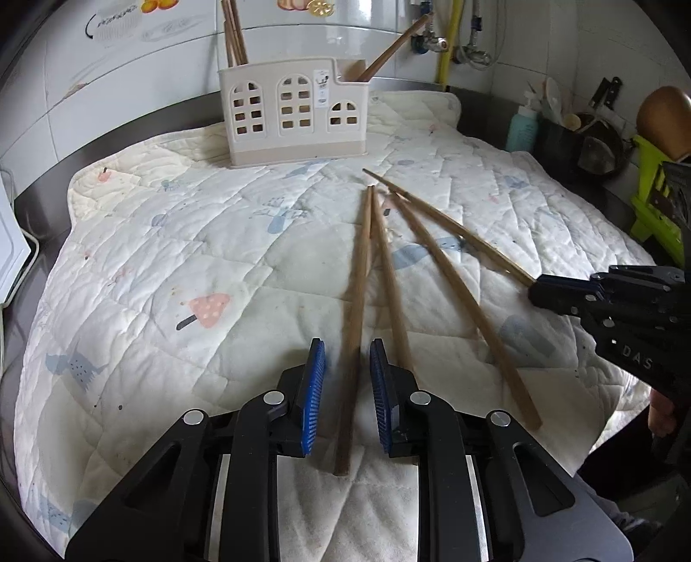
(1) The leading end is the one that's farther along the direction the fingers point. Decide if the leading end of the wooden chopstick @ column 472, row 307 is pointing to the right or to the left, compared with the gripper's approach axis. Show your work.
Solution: Ends: upper column 391, row 193; lower column 537, row 428
Axis, lower to upper (right, down, forward): x=-0.22, y=-0.69, z=0.69
Fingers: x=0.00, y=-0.27, z=0.96
Result: To the left.
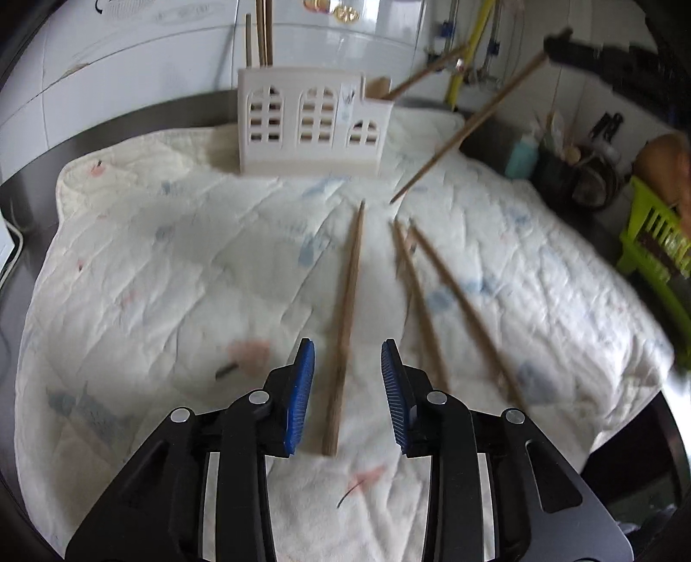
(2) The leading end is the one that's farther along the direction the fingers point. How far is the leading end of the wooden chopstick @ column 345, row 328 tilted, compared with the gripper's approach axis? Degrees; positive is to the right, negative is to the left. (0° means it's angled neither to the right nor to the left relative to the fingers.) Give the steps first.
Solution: Ends: upper column 362, row 200; lower column 328, row 455
Axis, lower to upper (right, down, forward): x=0.11, y=-0.69, z=0.71
Fingers: x=0.00, y=-0.27, z=0.96
Result: 7
